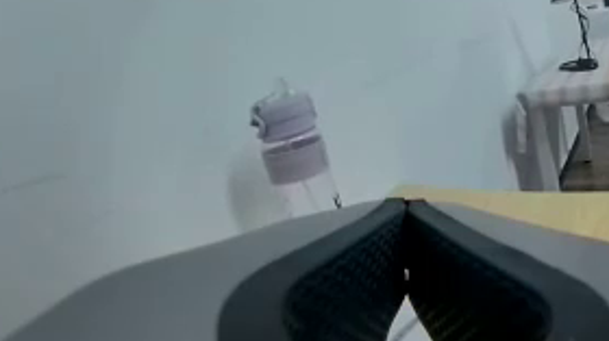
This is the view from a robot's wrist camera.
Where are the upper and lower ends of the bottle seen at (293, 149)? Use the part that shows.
(273, 83) and (317, 215)
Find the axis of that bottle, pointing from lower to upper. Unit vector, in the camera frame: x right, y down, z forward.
x=-0.32, y=-0.91, z=-0.27
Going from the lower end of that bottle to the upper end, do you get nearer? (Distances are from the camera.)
Yes
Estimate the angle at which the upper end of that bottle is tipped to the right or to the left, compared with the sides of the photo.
Left by 18°
